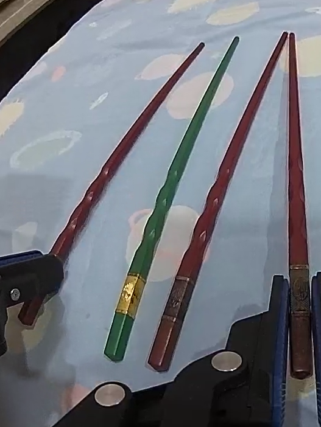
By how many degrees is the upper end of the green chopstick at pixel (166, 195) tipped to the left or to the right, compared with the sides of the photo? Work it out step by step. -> Ends: upper (237, 36); lower (112, 360)
Result: Right by 21°
